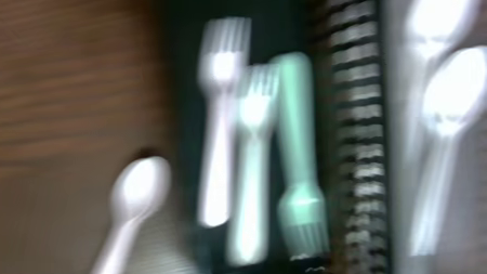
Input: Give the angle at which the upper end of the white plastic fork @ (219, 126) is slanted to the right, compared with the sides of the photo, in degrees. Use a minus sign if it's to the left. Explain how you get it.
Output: Ends: upper (224, 17); lower (214, 227)
Result: 3
